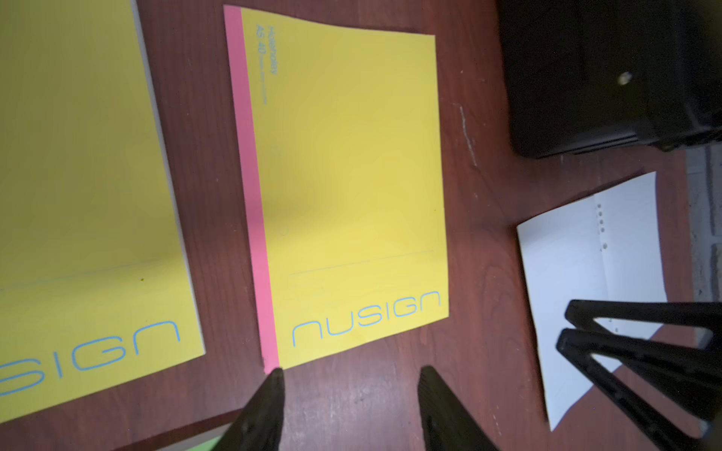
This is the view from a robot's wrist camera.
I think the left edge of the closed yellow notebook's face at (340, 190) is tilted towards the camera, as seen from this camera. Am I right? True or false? true
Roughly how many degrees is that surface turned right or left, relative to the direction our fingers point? 25 deg right
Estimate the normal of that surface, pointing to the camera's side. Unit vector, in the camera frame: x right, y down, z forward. (0.39, -0.01, -0.92)
